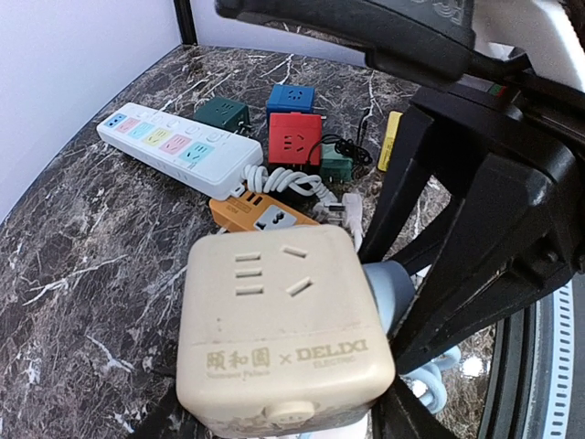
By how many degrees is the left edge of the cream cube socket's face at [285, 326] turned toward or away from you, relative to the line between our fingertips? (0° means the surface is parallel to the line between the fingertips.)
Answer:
Toward me by 1 degree.
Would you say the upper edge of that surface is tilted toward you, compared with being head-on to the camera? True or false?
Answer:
False.
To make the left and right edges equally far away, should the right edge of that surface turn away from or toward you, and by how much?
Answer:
0 degrees.
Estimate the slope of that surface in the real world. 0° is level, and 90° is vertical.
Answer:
13 degrees.
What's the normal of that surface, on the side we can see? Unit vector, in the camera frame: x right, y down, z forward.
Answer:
[0.01, -0.73, -0.68]
